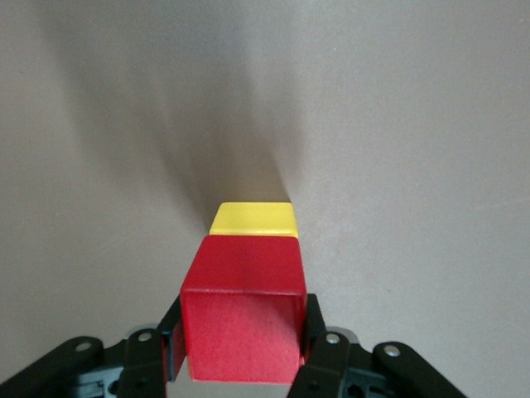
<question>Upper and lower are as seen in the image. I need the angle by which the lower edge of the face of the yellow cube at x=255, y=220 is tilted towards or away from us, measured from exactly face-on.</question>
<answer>69° towards us</answer>
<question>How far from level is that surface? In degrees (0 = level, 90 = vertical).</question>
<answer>90°</answer>
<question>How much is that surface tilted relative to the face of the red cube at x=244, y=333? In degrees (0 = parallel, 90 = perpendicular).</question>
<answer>88°</answer>
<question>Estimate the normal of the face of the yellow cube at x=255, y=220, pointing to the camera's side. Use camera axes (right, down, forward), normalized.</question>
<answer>[0.03, -0.96, -0.29]</answer>
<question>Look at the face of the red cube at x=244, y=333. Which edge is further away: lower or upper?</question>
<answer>The lower edge</answer>
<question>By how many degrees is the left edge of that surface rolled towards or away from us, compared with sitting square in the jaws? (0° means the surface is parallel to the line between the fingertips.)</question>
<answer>1° away from us</answer>
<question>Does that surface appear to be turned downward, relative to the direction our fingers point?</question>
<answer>Yes</answer>
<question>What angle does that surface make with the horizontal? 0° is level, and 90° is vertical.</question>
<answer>2°</answer>
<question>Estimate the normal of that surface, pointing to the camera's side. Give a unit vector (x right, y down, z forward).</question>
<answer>[-0.02, 0.26, -0.96]</answer>
